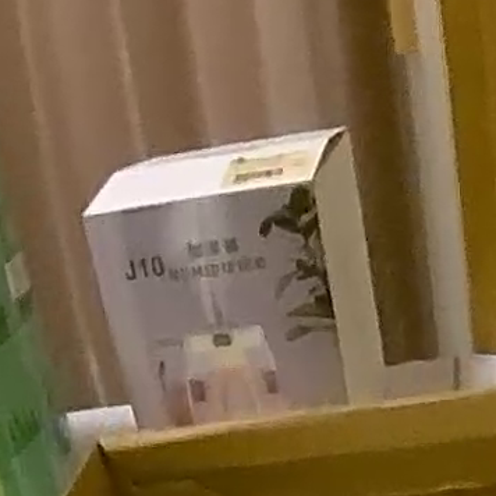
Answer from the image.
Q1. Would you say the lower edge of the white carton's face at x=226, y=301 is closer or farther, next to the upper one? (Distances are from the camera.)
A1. farther

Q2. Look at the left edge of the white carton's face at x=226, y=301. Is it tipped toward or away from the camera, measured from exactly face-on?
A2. away

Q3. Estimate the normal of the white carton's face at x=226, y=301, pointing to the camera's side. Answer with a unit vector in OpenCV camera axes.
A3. (-0.23, 0.30, -0.92)

